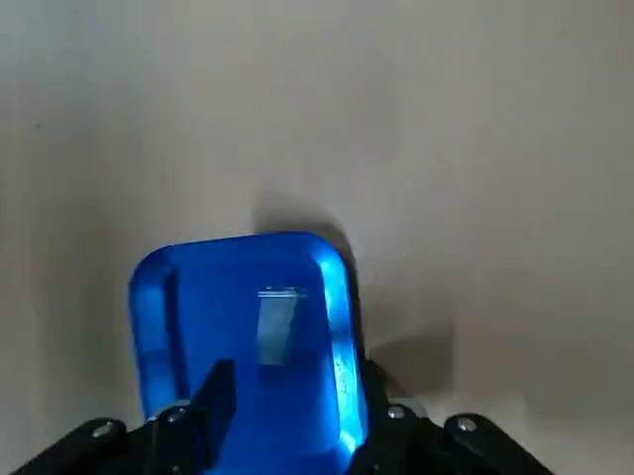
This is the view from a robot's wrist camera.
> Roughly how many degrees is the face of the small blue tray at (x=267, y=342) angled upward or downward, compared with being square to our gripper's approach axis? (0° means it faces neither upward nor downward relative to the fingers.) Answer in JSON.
{"direction": "down", "degrees": 1}
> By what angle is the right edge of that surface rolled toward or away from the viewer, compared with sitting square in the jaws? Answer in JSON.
{"direction": "toward", "degrees": 22}
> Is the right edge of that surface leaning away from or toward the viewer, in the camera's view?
toward
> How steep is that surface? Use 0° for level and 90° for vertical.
9 degrees
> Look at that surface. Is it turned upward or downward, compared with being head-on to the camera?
down
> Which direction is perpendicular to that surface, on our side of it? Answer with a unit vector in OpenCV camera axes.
x=-0.39, y=0.12, z=-0.91
